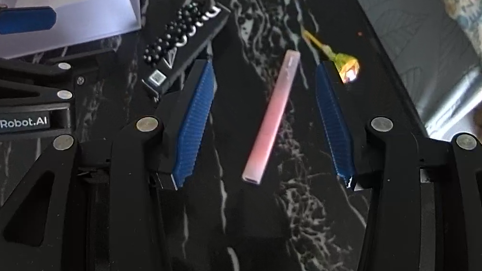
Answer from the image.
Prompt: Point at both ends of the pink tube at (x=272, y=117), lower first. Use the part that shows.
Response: (x=250, y=182) and (x=293, y=50)

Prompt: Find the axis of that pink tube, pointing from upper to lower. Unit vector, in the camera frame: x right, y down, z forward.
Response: x=-0.33, y=0.88, z=-0.33

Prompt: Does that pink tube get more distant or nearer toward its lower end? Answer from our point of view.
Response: Nearer

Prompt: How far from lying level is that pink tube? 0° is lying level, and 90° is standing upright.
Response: 0 degrees

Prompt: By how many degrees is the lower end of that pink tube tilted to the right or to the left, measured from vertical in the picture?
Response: 18 degrees to the left

